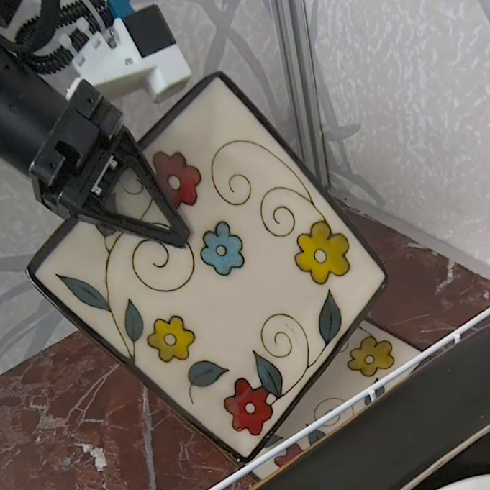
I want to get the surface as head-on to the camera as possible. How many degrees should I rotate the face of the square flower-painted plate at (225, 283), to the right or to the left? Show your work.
Normal (right, down, forward): [0.23, -0.20, -0.95]
Result: turn it 11 degrees to the left
